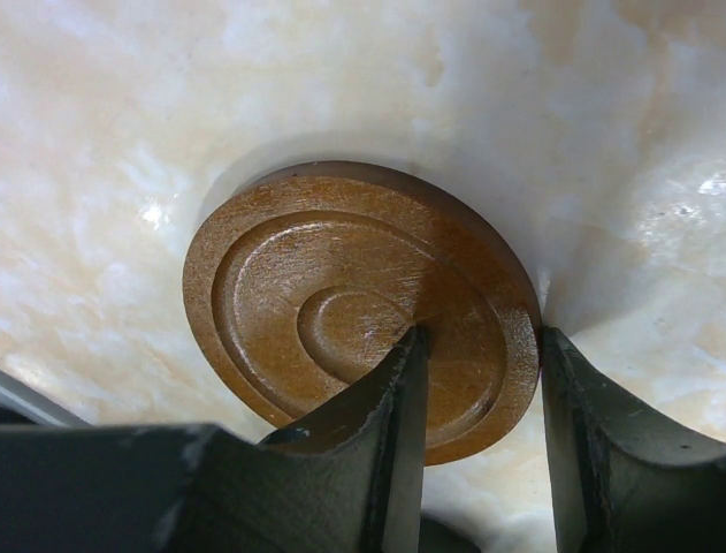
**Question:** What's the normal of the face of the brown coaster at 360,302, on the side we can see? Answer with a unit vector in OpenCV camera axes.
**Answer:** (-0.35, 0.54, -0.77)

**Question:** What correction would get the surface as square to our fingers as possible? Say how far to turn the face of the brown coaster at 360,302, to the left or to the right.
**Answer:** Turn it right by 9°.

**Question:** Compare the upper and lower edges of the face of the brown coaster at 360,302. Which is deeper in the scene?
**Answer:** Lower.

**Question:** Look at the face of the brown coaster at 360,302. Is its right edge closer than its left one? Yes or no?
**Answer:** Yes.

